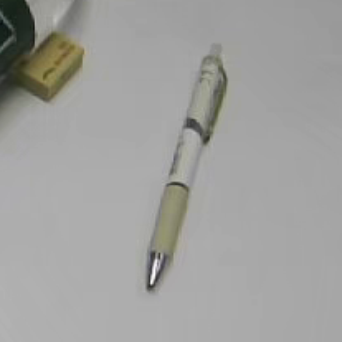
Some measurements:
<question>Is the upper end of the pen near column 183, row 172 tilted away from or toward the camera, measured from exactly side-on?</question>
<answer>Away.</answer>
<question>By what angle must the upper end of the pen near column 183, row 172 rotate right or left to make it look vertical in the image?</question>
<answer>Turn it 17° left.</answer>
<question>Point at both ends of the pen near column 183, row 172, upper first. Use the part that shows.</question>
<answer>column 221, row 46 and column 148, row 290</answer>
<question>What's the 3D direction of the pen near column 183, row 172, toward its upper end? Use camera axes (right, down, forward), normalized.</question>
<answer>(0.21, -0.75, 0.63)</answer>
